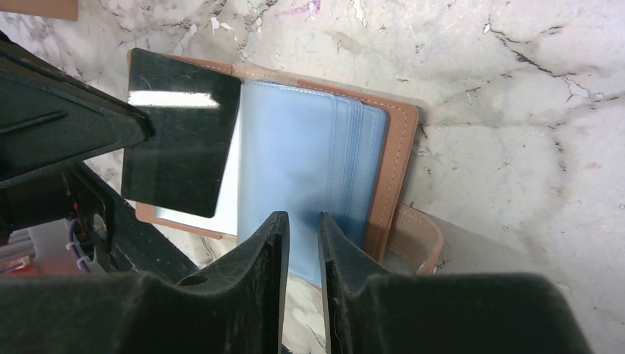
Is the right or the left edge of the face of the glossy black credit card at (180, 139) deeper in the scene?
The left edge.
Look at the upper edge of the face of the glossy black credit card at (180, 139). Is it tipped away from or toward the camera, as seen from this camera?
Toward.
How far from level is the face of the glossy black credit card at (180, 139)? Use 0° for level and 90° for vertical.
32°.
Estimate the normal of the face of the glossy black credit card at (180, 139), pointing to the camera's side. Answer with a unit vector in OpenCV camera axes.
[-0.09, 0.34, -0.94]
